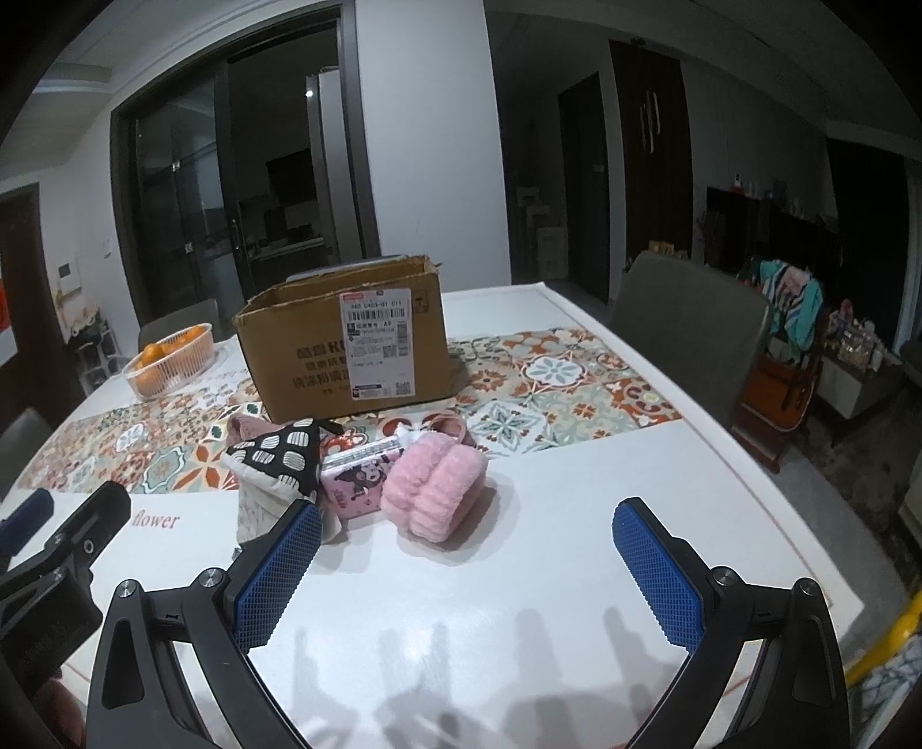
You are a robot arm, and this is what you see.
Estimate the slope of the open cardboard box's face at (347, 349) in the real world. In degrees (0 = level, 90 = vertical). 90 degrees
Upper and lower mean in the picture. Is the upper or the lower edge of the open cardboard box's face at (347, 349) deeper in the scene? Lower
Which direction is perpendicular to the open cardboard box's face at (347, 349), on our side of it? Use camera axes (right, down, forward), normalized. (0.17, 0.46, -0.87)
